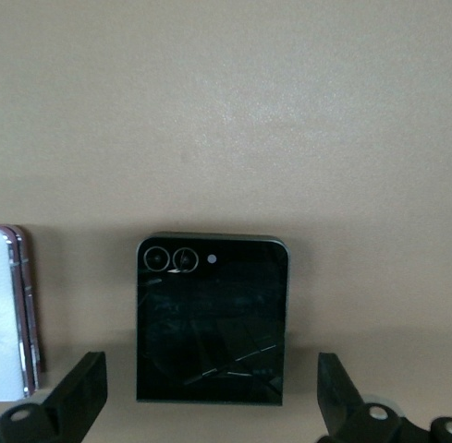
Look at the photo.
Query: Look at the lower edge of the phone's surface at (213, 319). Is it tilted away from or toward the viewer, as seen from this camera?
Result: Away.
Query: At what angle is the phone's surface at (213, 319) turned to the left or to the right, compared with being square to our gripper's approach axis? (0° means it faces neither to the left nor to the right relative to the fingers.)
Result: 1° right.
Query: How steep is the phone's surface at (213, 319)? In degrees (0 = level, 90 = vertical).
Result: 1°.
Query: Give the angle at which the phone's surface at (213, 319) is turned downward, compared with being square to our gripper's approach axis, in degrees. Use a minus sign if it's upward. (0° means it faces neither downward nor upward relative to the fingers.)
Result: 1
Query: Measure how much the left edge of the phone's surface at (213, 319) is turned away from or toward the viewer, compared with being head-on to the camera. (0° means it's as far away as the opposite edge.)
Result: 3° away.
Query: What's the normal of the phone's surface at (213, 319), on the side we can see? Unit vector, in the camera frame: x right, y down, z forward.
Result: (-0.02, 0.09, -1.00)
